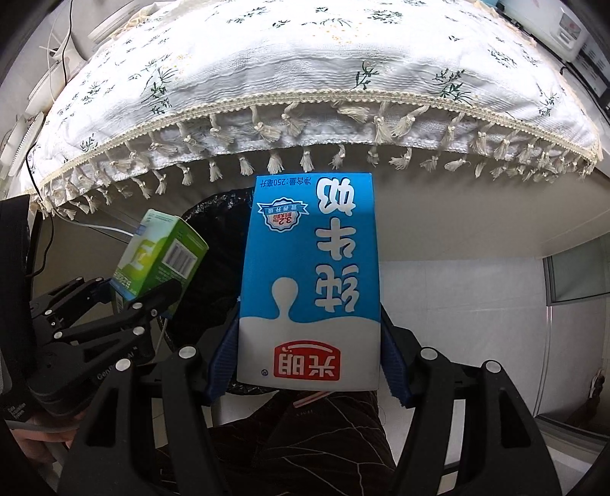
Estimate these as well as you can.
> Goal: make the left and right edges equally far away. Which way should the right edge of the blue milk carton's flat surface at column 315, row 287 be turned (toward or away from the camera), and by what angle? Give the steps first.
Normal (right, down, forward): [-0.11, -0.34, -0.94]
Result: turn it away from the camera by 4 degrees
